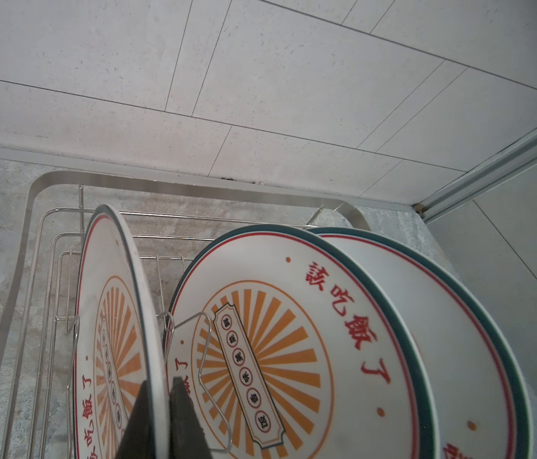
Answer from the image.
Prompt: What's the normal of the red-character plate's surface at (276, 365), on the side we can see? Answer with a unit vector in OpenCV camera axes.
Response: x=-0.56, y=-0.23, z=-0.79

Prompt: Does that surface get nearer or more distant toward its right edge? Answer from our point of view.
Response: nearer

